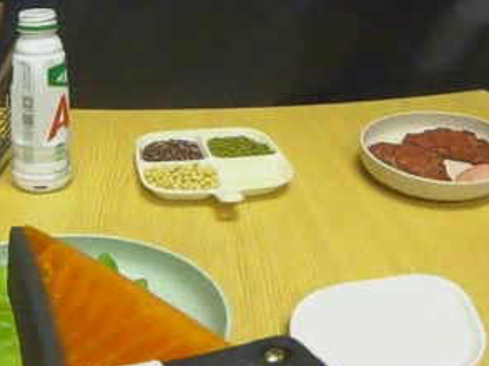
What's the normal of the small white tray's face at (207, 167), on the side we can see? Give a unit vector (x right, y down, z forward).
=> x=0.06, y=-0.85, z=-0.52
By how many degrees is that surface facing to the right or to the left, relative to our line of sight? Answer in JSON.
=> {"direction": "right", "degrees": 4}
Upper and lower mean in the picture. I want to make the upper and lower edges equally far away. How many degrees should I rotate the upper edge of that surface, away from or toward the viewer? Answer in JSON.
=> {"turn": "toward", "degrees": 61}
